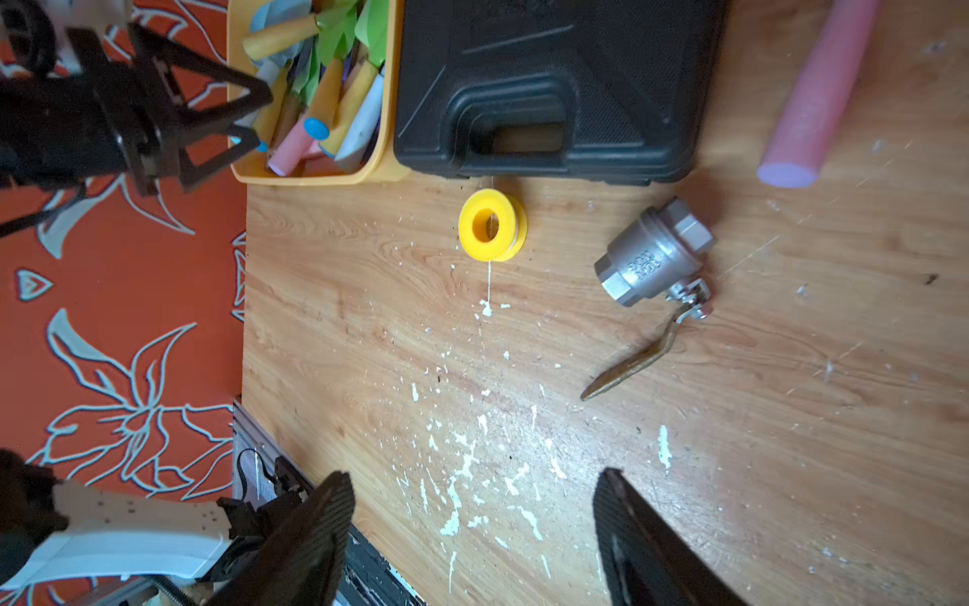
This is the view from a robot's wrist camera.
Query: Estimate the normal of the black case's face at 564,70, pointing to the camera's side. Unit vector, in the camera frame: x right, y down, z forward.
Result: x=-0.56, y=0.08, z=-0.83
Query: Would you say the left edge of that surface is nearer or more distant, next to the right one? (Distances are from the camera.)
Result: More distant.
